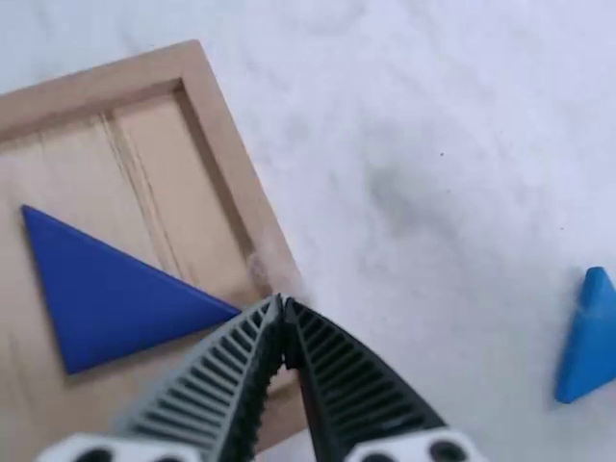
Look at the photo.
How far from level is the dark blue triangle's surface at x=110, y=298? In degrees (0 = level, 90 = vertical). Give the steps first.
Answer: Normal (right, down, forward): (0.15, -0.12, -0.98)
Up: (0.17, -0.15, -0.97)
Result: 2°
